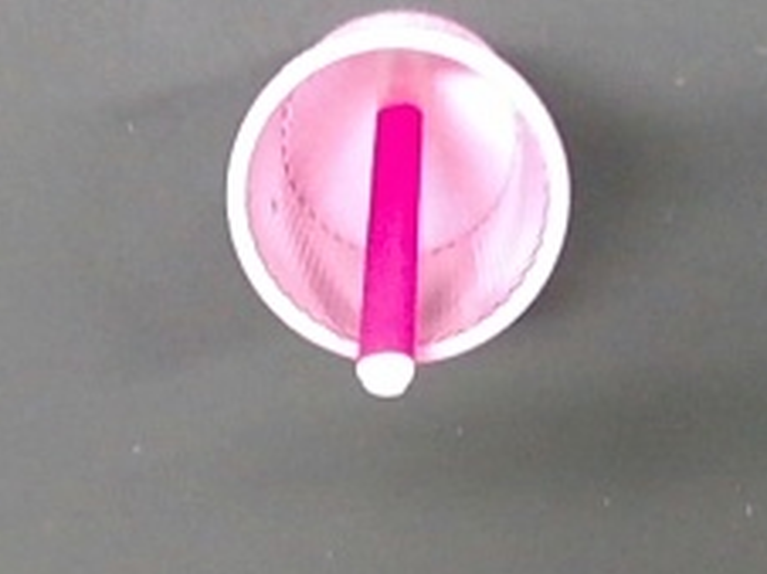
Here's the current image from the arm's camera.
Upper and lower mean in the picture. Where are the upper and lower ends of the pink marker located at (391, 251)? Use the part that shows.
(399, 103) and (384, 396)
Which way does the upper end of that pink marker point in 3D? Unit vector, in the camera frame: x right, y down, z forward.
[0.04, -0.78, 0.63]
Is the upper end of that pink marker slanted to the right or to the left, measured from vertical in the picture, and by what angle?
3° right
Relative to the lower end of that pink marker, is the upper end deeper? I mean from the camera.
yes
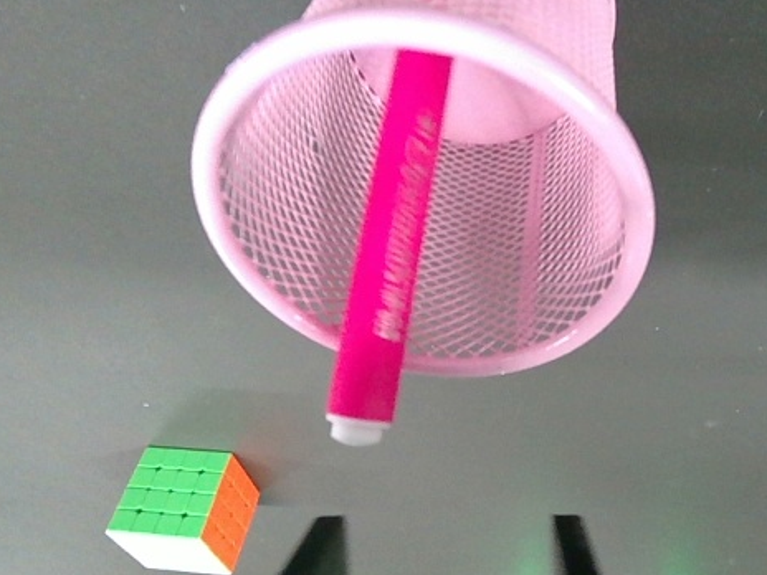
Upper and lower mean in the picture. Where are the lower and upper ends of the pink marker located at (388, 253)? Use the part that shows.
(352, 445) and (426, 51)
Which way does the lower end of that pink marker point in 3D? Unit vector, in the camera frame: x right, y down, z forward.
[-0.19, 0.98, 0.02]
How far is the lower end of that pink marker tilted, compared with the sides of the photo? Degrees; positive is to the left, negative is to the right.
11
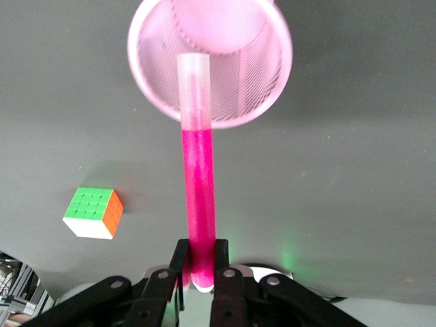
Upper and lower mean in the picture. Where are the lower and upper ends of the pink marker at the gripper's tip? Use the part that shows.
(204, 292) and (194, 52)
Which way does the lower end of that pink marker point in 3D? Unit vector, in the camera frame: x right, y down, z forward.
[0.02, 0.96, 0.28]
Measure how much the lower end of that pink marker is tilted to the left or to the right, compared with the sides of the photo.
3° right
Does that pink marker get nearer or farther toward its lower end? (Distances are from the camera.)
farther
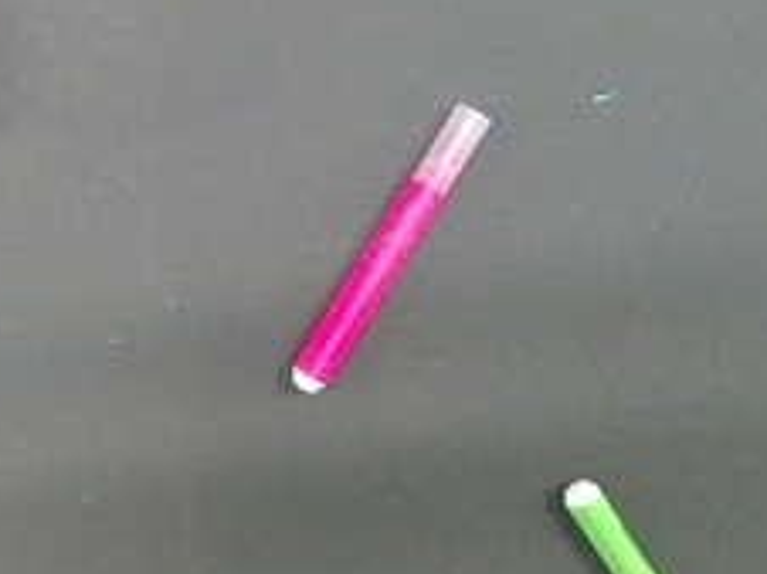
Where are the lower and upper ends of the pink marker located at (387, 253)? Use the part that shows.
(301, 389) and (477, 110)
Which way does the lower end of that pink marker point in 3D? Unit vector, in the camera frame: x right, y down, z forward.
[-0.52, 0.85, -0.01]
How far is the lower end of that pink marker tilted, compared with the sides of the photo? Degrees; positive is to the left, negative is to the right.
32
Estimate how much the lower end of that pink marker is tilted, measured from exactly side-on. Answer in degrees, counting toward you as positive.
2
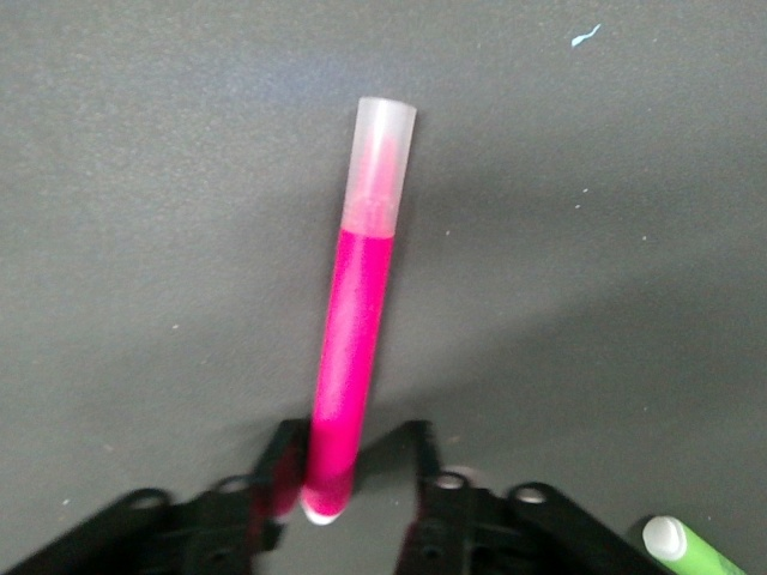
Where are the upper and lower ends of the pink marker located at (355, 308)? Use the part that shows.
(389, 100) and (320, 524)
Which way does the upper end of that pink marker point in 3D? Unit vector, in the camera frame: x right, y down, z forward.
[0.17, -0.96, -0.23]
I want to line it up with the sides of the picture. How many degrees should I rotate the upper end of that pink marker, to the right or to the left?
turn it 9° left
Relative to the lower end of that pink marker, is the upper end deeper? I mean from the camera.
no
